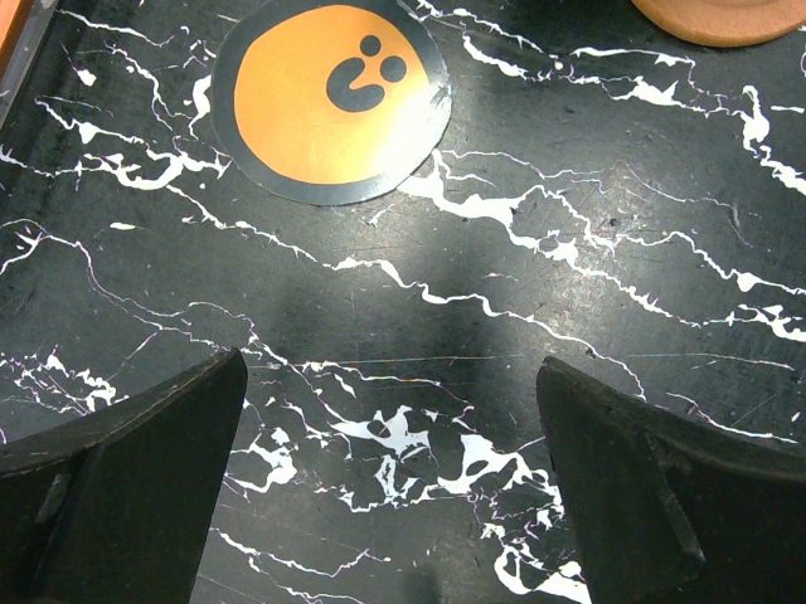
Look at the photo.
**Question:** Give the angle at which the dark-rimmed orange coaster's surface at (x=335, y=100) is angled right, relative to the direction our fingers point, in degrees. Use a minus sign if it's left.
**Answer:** -5

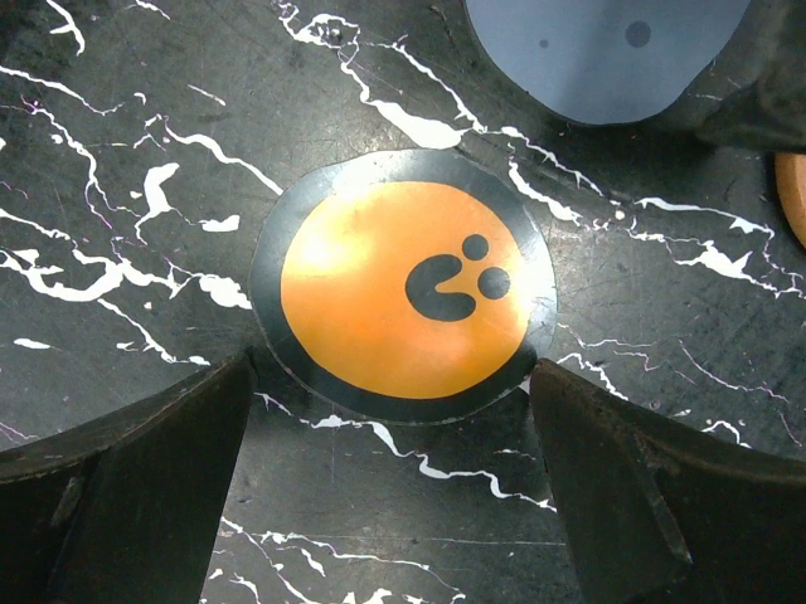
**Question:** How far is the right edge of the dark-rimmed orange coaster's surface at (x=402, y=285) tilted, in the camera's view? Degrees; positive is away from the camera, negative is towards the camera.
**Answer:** 3

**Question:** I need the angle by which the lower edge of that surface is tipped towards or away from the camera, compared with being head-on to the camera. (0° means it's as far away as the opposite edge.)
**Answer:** Away from the camera by 7 degrees

